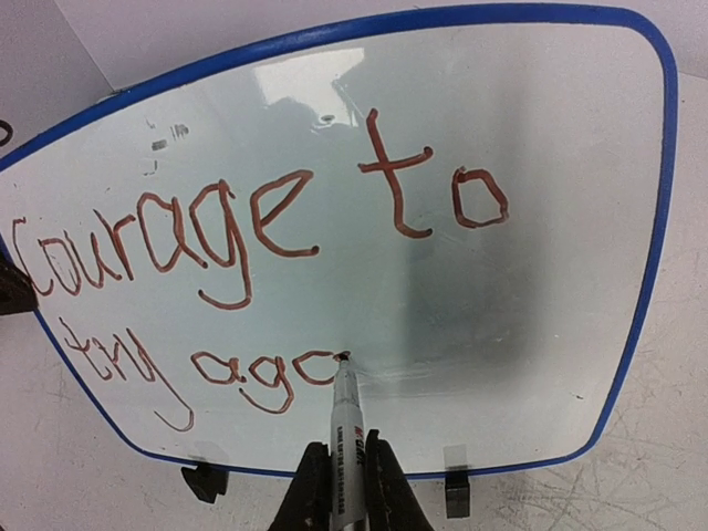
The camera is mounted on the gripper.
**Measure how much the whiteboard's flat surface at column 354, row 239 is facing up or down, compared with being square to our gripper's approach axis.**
4 degrees down

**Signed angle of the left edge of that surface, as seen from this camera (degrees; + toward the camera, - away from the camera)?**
-7

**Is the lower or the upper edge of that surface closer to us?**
the upper edge

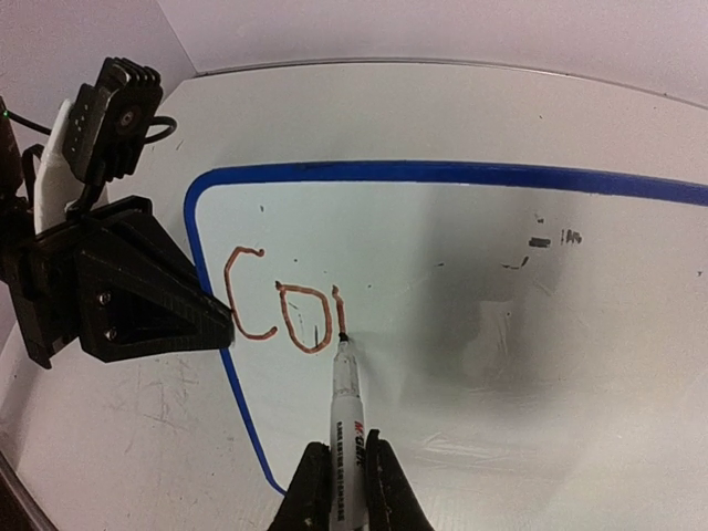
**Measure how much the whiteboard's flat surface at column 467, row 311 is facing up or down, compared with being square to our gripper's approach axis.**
2 degrees down

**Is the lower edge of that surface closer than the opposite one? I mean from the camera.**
nope

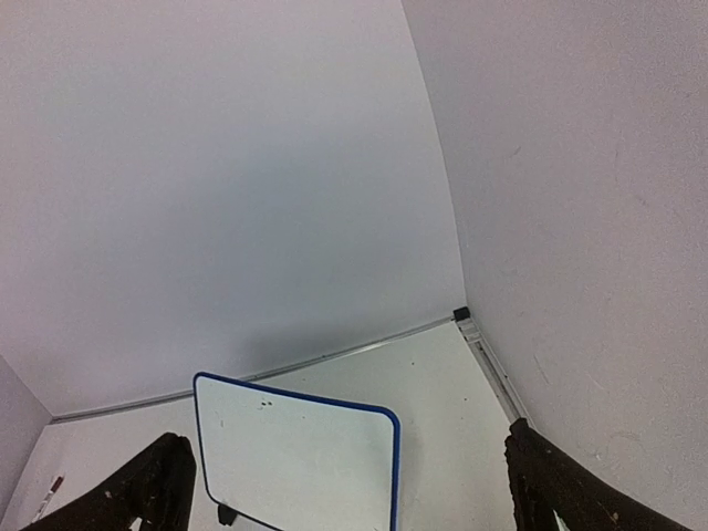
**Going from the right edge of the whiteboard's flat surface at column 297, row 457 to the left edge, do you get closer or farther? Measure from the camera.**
farther

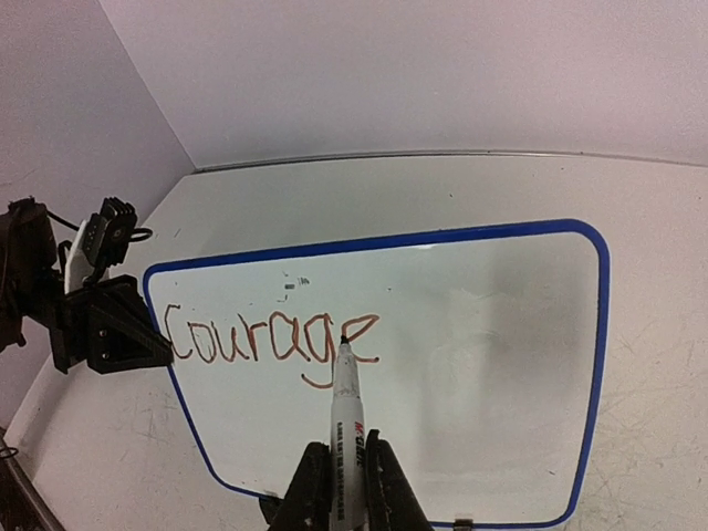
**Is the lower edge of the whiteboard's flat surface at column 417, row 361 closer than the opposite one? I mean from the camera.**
nope

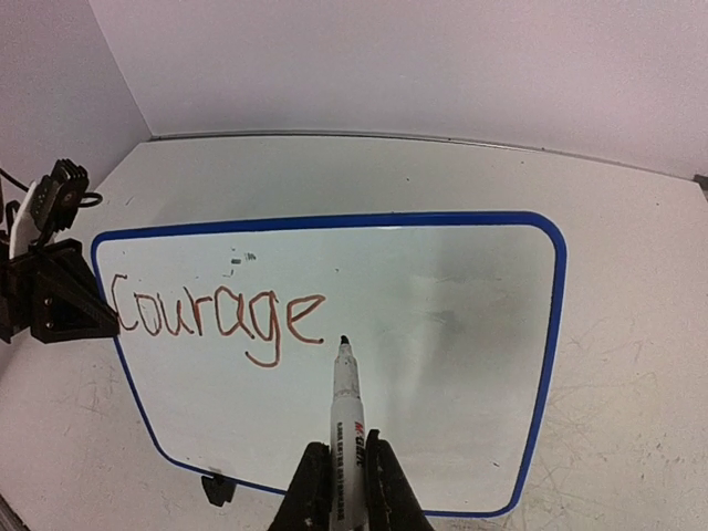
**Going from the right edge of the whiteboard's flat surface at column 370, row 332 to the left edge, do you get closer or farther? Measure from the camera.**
farther

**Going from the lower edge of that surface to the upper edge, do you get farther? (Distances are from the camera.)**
nope

